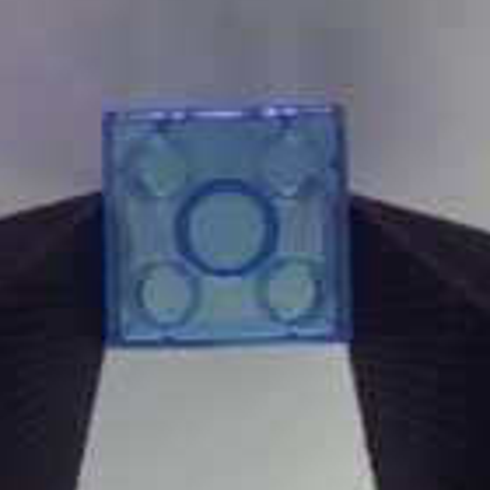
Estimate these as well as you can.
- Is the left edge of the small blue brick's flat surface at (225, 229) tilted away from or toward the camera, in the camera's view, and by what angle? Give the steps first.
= Normal (right, down, forward): (0.02, 0.15, -0.99)
Result: 0 degrees
